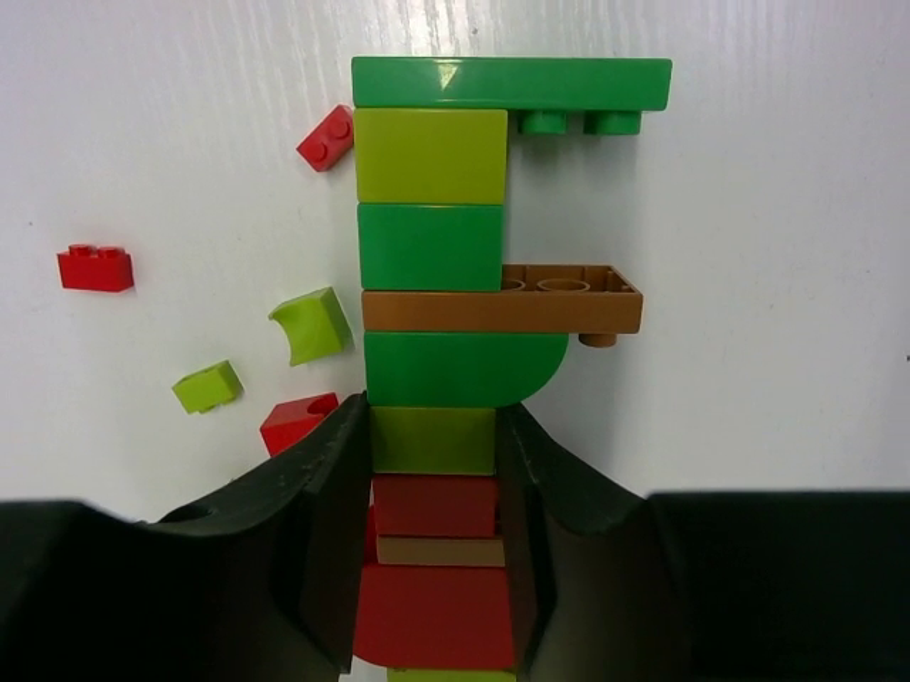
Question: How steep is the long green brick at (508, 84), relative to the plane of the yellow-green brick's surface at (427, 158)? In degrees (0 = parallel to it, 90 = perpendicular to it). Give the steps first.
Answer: Ends: right (669, 86); left (353, 83)
Axis, left to right (right, down, forward): (1.00, 0.02, -0.04)
Other normal: (-0.07, 0.34, -0.94)
Result: 1 degree

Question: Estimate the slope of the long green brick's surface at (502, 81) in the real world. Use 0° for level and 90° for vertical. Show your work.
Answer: Normal (right, down, forward): (-0.05, 0.31, -0.95)
Up: (-0.04, 0.34, -0.94)
Result: 1 degree

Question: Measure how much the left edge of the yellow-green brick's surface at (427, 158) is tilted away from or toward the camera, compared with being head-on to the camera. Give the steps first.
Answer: Normal (right, down, forward): (-0.07, 0.34, -0.94)
Result: 7 degrees away from the camera

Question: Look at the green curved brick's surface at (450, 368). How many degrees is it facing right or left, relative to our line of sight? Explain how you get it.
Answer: Normal (right, down, forward): (-0.05, 0.39, -0.92)
Result: 4 degrees left

